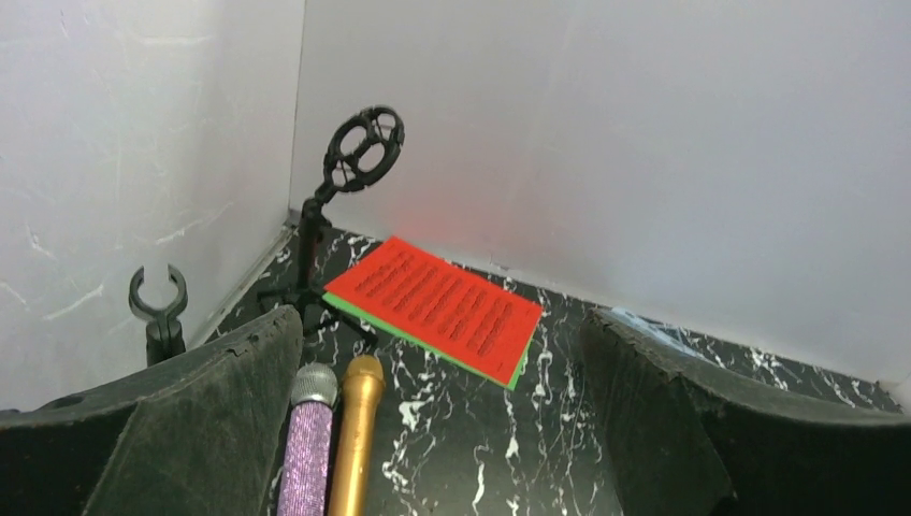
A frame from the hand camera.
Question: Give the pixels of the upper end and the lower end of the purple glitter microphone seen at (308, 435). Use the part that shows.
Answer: (317, 363) and (298, 515)

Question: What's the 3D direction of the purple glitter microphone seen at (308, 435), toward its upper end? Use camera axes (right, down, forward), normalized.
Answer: x=-0.13, y=-0.59, z=0.79

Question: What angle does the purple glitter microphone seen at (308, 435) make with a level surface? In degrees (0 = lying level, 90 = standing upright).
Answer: 2°

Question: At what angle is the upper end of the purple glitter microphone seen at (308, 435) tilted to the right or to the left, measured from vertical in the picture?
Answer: to the right by 7°

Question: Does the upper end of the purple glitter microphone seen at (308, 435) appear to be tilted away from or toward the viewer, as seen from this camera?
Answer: away from the viewer

